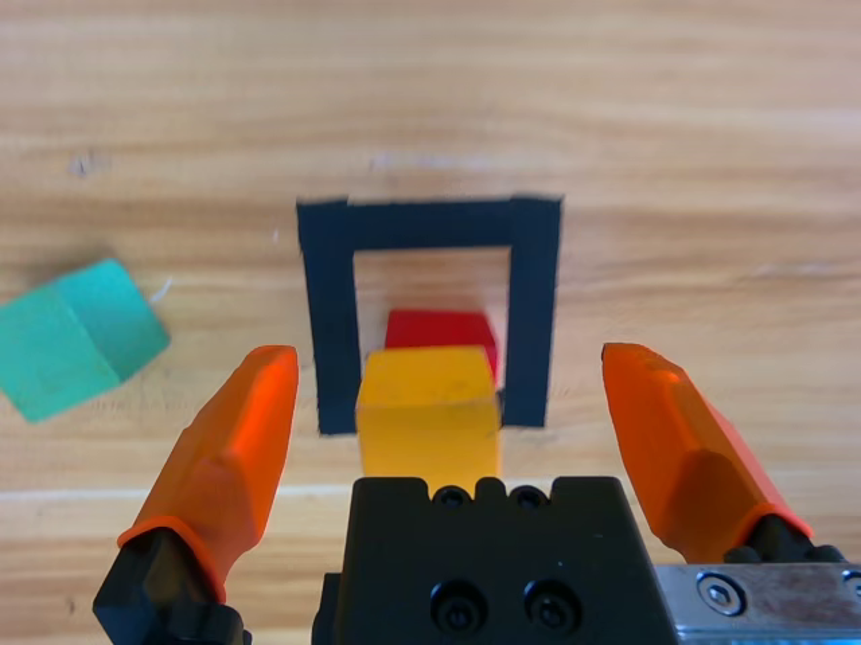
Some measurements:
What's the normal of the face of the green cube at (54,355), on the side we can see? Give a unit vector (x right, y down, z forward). x=0.03, y=0.31, z=-0.95
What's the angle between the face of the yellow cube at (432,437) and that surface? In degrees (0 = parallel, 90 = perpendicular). 3°
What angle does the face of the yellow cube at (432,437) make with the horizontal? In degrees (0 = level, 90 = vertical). 3°
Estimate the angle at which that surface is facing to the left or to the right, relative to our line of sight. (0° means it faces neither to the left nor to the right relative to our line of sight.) 1° to the left
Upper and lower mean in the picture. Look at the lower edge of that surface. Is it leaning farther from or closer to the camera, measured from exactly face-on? farther from the camera
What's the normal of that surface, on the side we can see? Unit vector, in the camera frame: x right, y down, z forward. x=-0.02, y=0.30, z=-0.95
